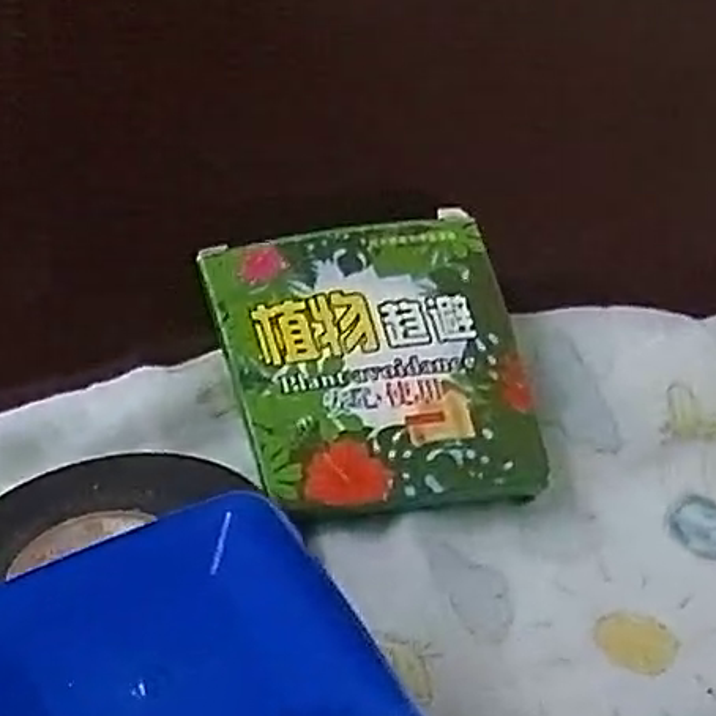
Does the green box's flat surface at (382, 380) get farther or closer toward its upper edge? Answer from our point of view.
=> farther
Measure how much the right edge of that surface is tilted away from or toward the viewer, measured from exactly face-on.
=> 4 degrees away from the viewer
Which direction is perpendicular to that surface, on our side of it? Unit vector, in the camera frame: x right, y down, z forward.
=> [0.04, -0.22, -0.97]
